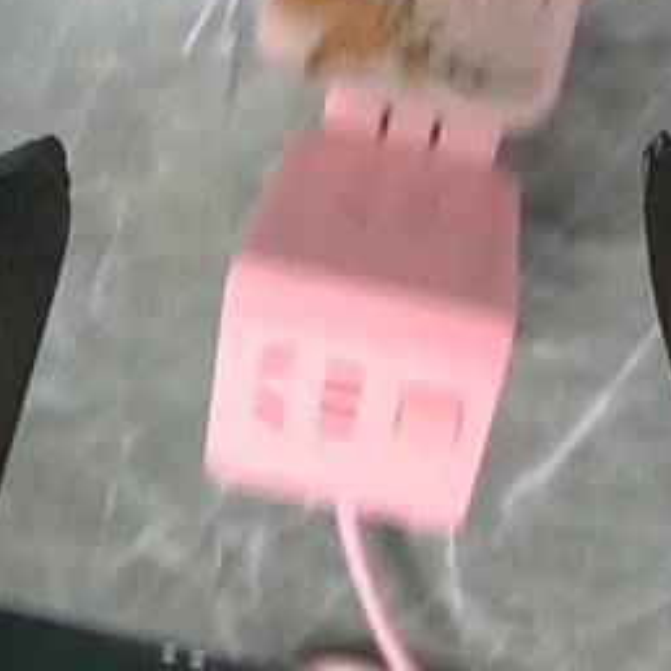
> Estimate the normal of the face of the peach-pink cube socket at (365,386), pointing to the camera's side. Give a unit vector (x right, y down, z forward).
(-0.25, 0.57, -0.78)
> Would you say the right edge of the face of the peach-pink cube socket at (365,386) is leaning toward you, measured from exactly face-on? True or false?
true
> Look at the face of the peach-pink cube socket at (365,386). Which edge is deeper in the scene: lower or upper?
lower
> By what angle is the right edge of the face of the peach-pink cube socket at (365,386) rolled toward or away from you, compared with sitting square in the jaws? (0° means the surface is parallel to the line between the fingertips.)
toward by 11°
